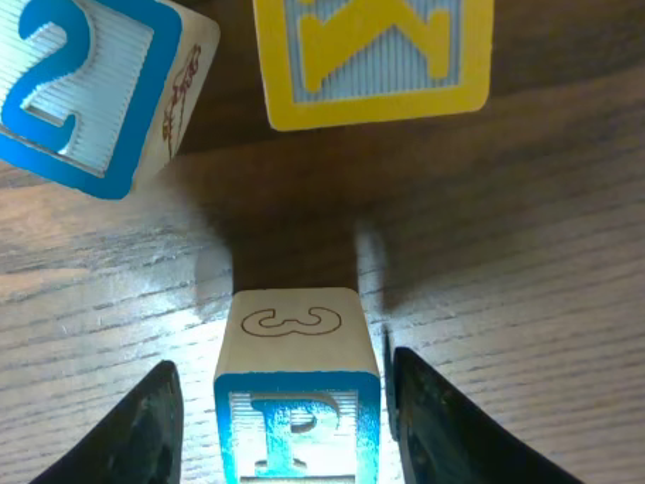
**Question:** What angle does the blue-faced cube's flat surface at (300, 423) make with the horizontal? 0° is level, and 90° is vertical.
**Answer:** 2 degrees

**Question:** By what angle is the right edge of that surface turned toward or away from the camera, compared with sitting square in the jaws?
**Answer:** 1 degree toward the camera

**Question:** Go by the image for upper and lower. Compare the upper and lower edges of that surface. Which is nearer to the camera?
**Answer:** the upper edge

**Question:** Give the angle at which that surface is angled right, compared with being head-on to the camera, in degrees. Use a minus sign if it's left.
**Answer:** 2

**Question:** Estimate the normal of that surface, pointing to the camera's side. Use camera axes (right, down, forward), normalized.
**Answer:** [0.08, 0.41, -0.91]

